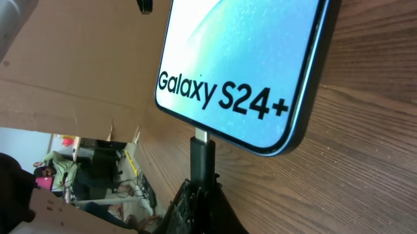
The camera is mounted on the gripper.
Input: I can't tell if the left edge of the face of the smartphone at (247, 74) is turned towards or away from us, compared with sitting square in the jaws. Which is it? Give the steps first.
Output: Normal (right, down, forward): x=-0.73, y=-0.09, z=-0.68
Line between the fingertips: x=1.00, y=0.01, z=0.00
Result: away
